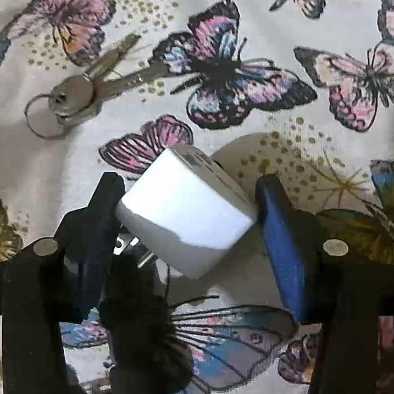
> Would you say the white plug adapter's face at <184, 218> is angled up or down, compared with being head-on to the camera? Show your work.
Normal (right, down, forward): x=-0.02, y=0.38, z=-0.92
Result: Down
